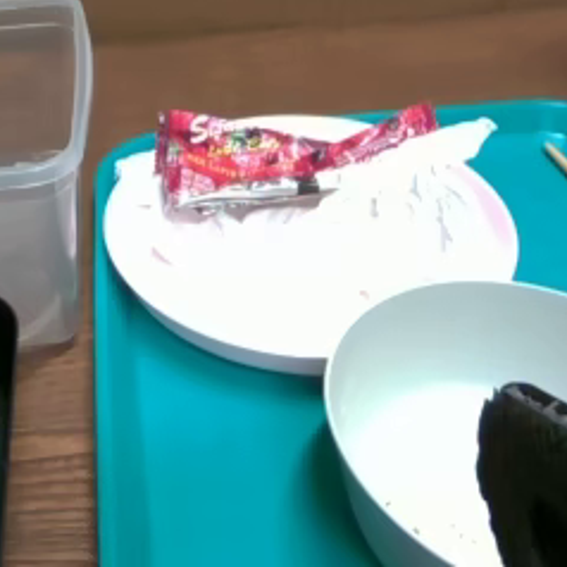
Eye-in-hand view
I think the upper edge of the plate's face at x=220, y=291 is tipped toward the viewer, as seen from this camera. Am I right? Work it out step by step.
Normal (right, down, forward): (0.22, -0.79, -0.57)
Result: nope
